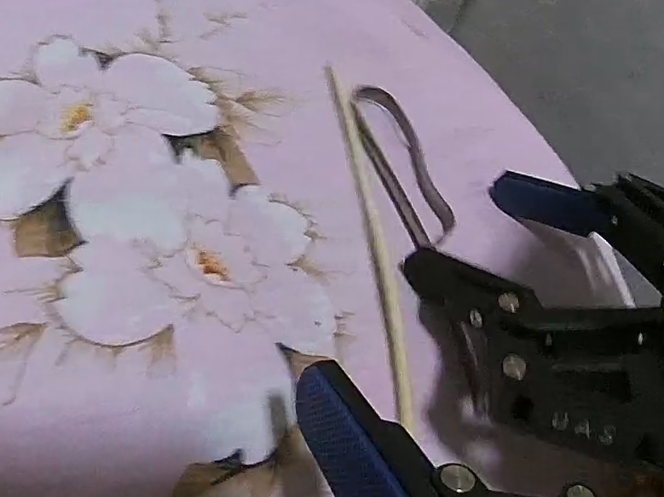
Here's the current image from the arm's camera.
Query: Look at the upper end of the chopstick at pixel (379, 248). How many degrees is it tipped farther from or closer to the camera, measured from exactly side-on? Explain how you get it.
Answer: Ends: upper (327, 66); lower (405, 435)
Axis, lower to upper (right, down, forward): x=-0.14, y=-0.82, z=0.56
Result: 38 degrees farther from the camera
